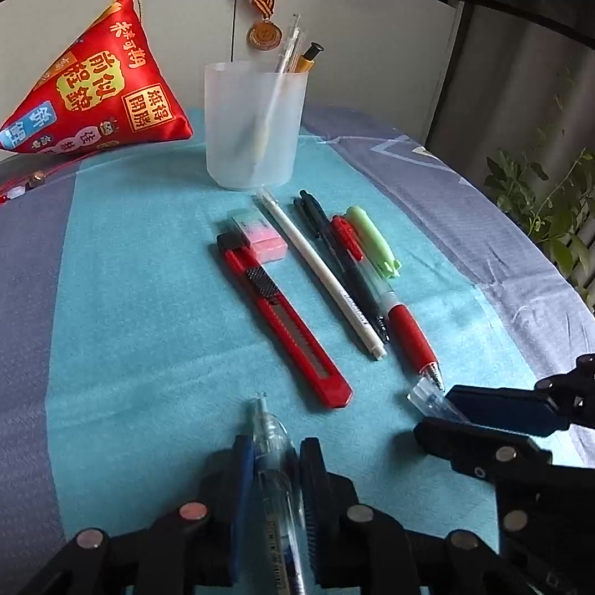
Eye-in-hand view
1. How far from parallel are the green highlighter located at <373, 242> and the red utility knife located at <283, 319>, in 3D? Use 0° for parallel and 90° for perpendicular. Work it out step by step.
Ends: upper <351, 206>; lower <394, 278>
Axis, lower to upper (right, down, forward): [-0.25, -0.76, 0.61]
Other ends: upper <222, 233>; lower <343, 407>
Other axis, lower to upper: [-0.51, -0.67, 0.55]
Result: 16°.
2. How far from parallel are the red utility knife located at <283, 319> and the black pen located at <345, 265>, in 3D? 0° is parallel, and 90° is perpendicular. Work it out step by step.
Ends: upper <222, 233>; lower <343, 407>
Axis, lower to upper (right, down, forward): [-0.51, -0.67, 0.55]
Other ends: upper <300, 191>; lower <386, 342>
Other axis, lower to upper: [-0.28, -0.72, 0.64]
Result: 14°.
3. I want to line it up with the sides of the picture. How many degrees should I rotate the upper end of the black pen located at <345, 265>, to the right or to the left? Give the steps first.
Ends: upper <300, 191>; lower <386, 342>
Result: Turn it 30° to the right.
